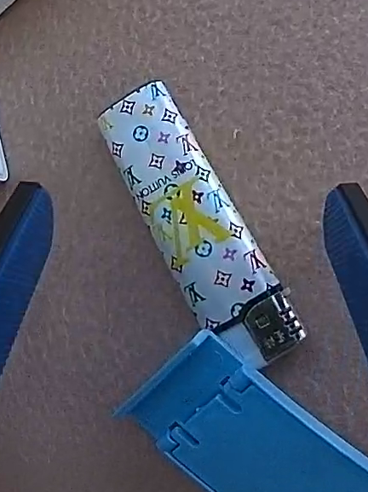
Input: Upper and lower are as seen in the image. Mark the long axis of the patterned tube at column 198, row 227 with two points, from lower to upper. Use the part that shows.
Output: column 276, row 356 and column 124, row 95
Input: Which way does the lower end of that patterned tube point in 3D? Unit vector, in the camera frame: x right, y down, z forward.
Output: [0.48, 0.87, -0.14]
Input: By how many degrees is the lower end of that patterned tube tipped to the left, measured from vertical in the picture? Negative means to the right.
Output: -30
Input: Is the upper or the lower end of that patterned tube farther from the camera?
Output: the upper end
